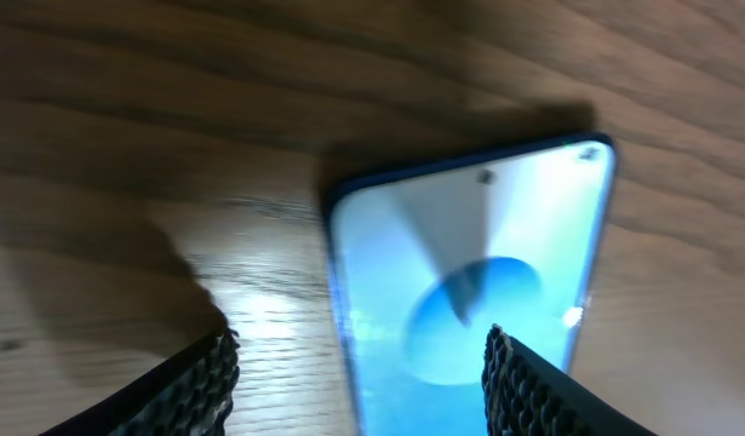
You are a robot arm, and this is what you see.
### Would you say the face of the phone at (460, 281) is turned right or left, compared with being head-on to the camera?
right

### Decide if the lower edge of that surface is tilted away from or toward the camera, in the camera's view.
away from the camera

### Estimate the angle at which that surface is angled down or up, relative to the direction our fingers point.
1 degree down

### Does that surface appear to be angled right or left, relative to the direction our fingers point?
right

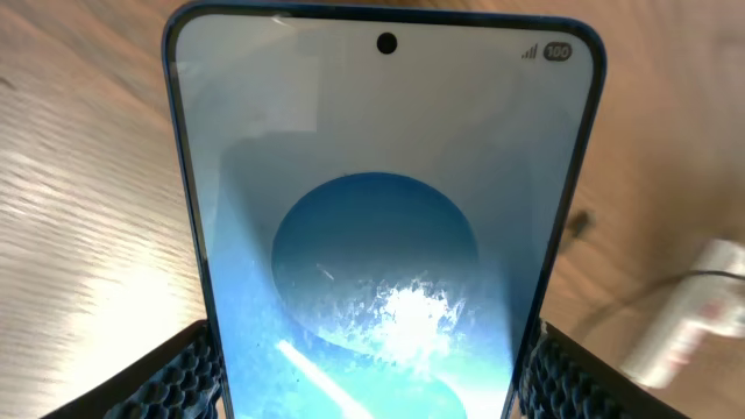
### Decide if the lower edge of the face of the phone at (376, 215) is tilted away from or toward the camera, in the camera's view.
away from the camera

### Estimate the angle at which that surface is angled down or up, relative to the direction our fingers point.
2 degrees up

